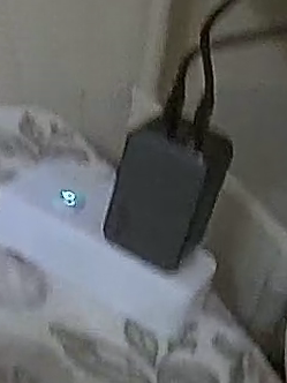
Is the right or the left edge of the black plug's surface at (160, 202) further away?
left
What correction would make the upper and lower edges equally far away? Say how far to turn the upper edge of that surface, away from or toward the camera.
turn it 26 degrees away from the camera
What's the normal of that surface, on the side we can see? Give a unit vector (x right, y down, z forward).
(-0.35, 0.40, -0.84)
